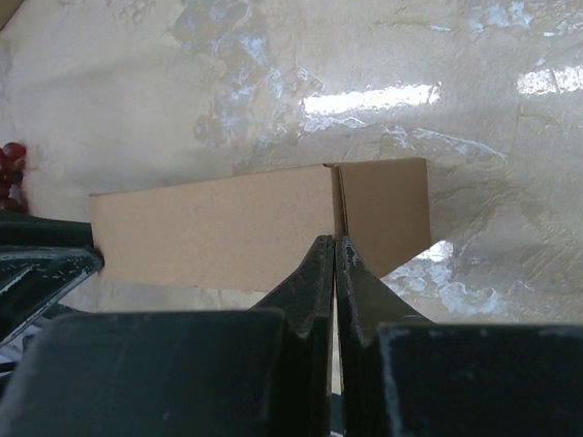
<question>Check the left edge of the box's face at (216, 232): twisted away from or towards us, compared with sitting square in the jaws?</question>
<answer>Away.</answer>
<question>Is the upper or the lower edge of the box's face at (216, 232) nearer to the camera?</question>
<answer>Upper.</answer>
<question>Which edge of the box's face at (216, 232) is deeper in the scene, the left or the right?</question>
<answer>Left.</answer>
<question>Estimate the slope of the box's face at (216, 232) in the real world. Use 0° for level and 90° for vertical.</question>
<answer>2 degrees.</answer>
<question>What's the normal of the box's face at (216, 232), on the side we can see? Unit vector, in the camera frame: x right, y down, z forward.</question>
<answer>x=-0.65, y=0.15, z=-0.75</answer>
